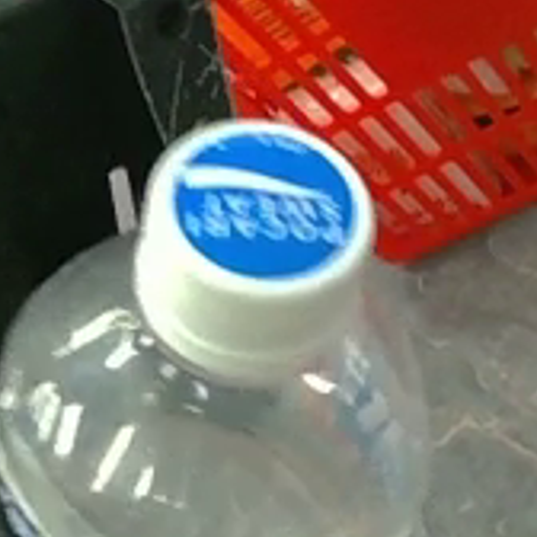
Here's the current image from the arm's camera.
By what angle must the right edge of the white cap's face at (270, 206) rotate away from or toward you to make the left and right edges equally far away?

Turn it toward me by 9 degrees.

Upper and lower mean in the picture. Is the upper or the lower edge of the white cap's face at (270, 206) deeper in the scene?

Upper.

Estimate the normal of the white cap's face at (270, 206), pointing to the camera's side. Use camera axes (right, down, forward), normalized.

(0.13, -0.52, -0.85)

